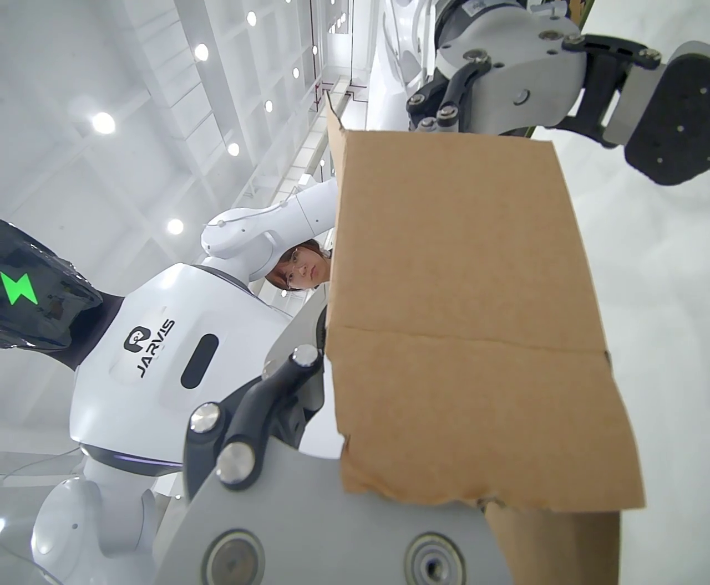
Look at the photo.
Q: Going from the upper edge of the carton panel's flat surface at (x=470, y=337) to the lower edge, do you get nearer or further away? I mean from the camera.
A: nearer
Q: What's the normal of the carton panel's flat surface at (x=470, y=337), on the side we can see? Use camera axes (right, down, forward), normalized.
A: x=0.03, y=-0.39, z=-0.92
